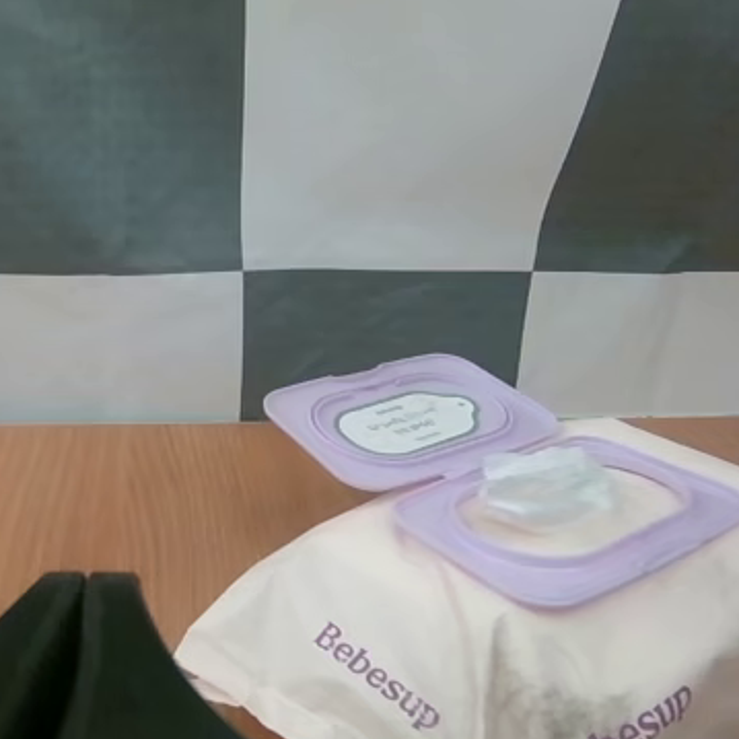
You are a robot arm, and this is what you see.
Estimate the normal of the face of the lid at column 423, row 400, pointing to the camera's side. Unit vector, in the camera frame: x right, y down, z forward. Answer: (0.18, -0.88, -0.44)
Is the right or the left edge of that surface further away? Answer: right
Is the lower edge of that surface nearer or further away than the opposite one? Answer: nearer
